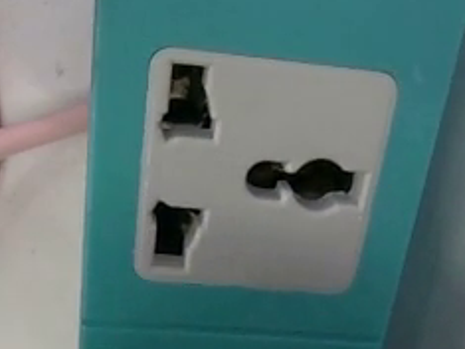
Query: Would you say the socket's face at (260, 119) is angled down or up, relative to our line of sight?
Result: down
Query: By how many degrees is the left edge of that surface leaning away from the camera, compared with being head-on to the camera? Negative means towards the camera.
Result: -9
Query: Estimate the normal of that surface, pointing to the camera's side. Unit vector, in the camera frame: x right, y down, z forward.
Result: (0.12, 0.29, -0.95)
